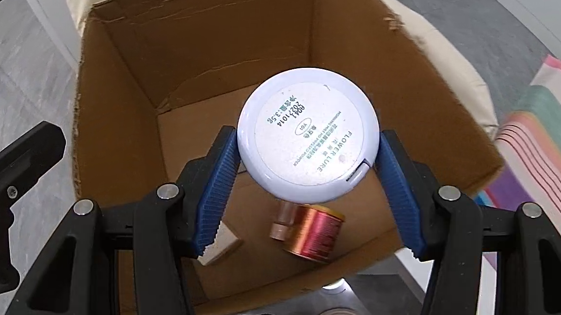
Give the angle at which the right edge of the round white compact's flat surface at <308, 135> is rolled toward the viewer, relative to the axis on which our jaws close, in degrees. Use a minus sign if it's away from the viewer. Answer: 1
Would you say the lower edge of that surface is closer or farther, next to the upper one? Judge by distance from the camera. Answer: Closer.
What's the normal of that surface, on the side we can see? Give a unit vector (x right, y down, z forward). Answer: (-0.08, -0.17, -0.98)
